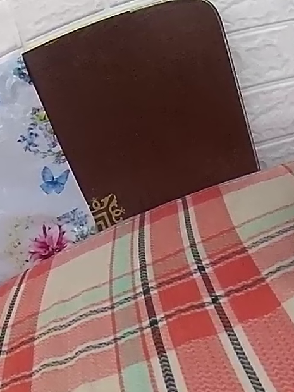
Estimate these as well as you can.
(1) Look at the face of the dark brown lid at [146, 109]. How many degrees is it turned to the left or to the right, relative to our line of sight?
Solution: 2 degrees right
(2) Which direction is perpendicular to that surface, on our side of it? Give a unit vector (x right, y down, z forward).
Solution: (0.05, 0.26, -0.96)
